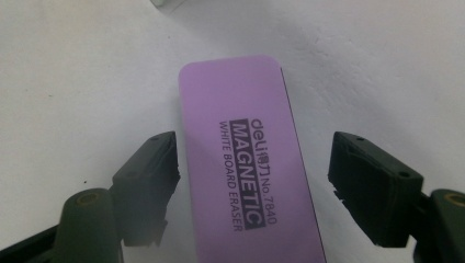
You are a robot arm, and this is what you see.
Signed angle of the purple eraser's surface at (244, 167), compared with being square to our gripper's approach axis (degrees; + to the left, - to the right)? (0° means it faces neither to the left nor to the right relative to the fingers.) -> -1
